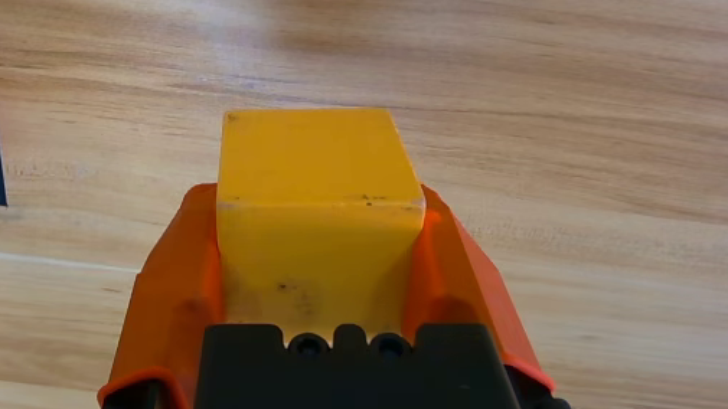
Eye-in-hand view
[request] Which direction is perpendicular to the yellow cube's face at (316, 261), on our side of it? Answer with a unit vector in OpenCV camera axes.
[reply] x=0.15, y=0.58, z=-0.80
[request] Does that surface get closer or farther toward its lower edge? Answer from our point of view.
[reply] Farther
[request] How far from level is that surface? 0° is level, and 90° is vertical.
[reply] 6°
